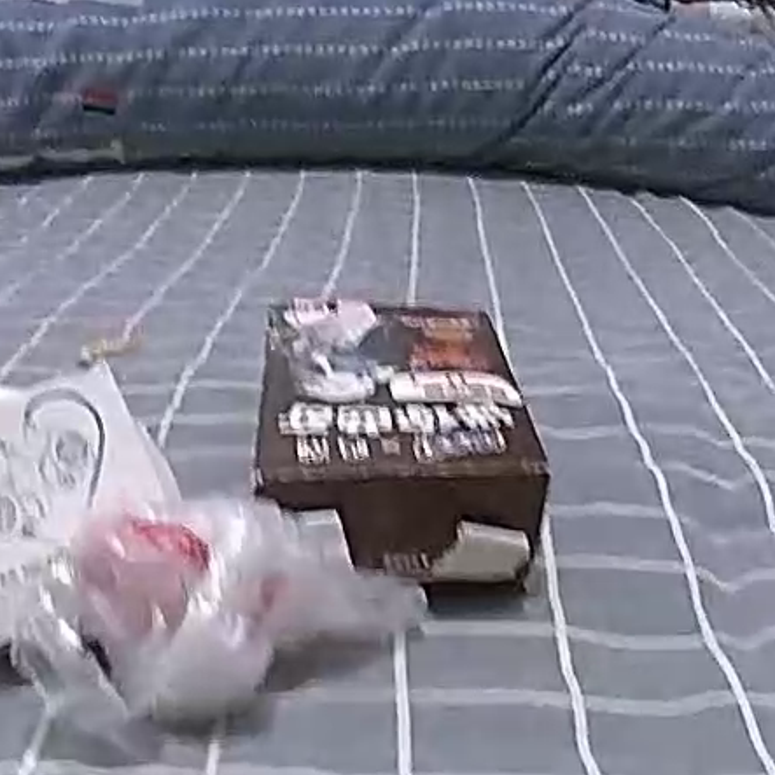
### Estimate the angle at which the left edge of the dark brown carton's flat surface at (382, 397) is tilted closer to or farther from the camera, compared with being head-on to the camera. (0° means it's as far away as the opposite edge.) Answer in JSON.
{"direction": "none", "degrees": 0}

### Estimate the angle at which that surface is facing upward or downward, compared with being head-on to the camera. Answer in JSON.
{"direction": "up", "degrees": 64}

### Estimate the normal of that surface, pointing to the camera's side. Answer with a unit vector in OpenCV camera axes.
x=0.00, y=-0.91, z=-0.42

